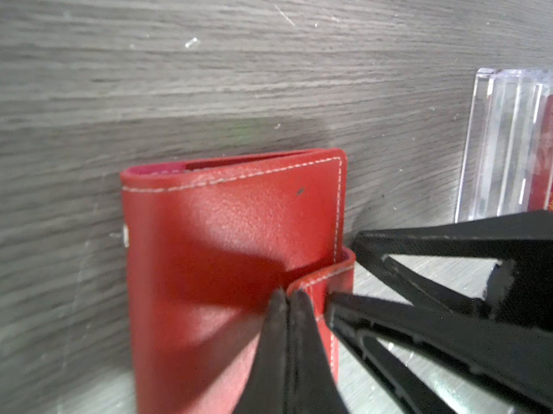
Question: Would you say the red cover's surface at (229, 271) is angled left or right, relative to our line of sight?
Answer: Right

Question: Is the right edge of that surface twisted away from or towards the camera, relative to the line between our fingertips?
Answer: Away

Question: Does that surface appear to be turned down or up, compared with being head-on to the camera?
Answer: Down

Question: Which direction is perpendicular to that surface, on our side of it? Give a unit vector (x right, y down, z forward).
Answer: x=0.53, y=0.31, z=-0.79

